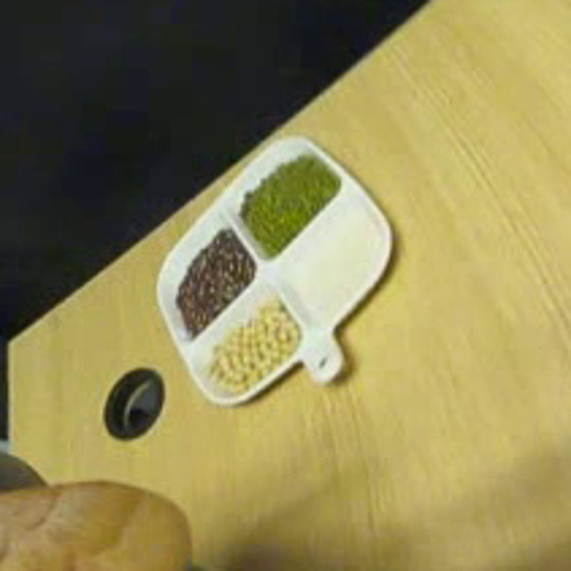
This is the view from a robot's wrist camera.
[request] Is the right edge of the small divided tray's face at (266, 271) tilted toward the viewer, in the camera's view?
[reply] yes
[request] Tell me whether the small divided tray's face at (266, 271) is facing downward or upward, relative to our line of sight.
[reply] up
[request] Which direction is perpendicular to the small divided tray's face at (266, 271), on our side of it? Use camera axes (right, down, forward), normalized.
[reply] (-0.60, -0.39, -0.70)
